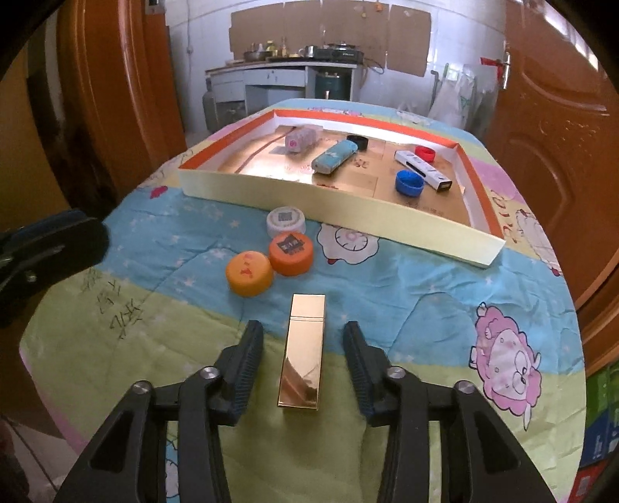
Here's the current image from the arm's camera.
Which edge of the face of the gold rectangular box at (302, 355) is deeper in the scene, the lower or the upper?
Upper
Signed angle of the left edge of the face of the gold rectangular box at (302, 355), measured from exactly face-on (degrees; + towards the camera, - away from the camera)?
-4
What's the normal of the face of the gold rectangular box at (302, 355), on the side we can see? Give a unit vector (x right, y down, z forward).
x=-0.05, y=-0.69, z=-0.72
